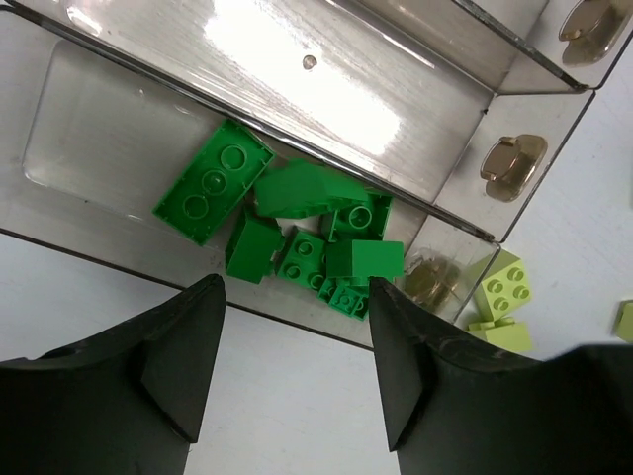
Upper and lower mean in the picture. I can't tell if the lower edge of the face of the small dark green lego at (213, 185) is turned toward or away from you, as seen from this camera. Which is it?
away

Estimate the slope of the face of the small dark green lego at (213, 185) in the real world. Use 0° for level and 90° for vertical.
4°

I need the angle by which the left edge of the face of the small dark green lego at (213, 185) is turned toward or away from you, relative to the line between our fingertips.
toward by 11°

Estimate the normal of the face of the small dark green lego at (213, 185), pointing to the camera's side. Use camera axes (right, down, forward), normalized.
(0.19, 0.28, -0.94)

